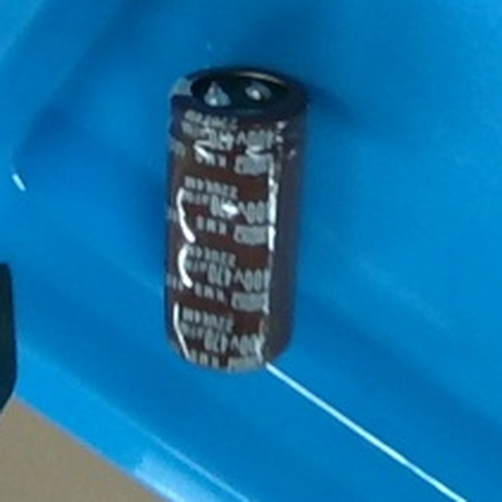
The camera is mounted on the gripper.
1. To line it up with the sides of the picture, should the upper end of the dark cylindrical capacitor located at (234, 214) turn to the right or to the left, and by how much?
Turn it to the left by 1°
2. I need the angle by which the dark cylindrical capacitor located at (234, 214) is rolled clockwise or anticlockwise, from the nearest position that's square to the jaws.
Clockwise by 3°
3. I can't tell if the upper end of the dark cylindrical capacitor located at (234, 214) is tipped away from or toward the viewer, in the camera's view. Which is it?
Toward the viewer
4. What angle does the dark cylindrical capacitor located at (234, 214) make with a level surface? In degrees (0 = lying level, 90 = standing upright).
2°
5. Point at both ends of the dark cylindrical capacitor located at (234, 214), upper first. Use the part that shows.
(236, 69) and (233, 370)
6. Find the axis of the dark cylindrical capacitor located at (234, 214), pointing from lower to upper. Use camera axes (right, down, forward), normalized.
[0.00, -0.86, -0.51]
